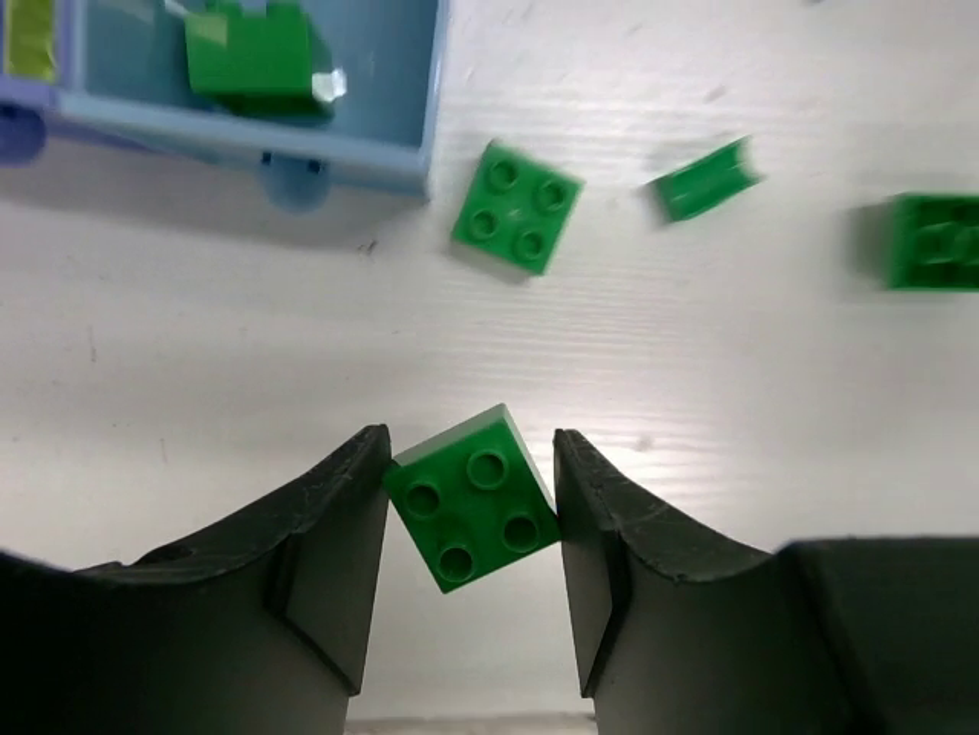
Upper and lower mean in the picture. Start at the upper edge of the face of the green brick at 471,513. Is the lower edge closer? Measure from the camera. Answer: no
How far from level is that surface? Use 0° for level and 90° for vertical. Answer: 7 deg
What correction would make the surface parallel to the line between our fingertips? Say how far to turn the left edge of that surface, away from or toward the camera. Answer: turn it 1 deg away from the camera
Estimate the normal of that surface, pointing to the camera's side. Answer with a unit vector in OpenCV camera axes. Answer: [0.01, 0.08, -1.00]
